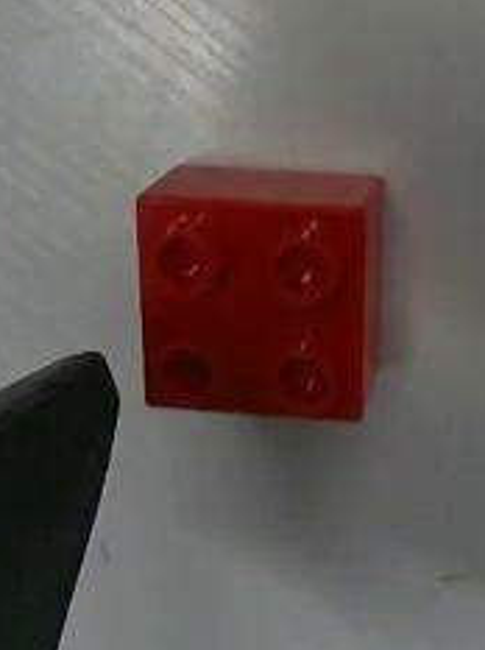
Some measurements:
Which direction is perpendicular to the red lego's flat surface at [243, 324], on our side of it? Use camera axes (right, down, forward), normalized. x=-0.21, y=0.31, z=-0.92
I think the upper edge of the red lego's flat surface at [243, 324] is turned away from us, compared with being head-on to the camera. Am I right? no
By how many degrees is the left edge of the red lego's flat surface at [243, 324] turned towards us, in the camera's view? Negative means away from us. -13
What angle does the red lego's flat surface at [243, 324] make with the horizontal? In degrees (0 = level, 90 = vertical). 4 degrees
